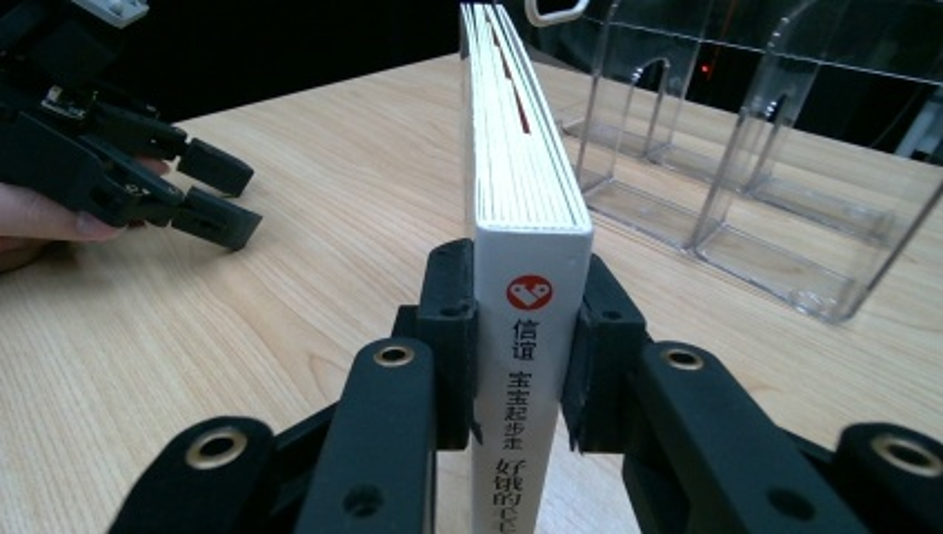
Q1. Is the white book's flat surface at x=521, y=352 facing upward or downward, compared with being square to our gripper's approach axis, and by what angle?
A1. 13 degrees downward

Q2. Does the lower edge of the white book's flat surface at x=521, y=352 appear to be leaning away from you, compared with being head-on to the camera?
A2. yes

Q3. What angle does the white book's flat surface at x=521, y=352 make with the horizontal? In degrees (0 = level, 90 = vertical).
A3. 83 degrees

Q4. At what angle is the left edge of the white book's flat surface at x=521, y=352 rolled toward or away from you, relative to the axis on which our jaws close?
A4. 1 degree toward me

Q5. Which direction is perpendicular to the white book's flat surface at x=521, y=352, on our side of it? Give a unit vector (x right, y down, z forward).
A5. [0.02, 0.51, -0.86]

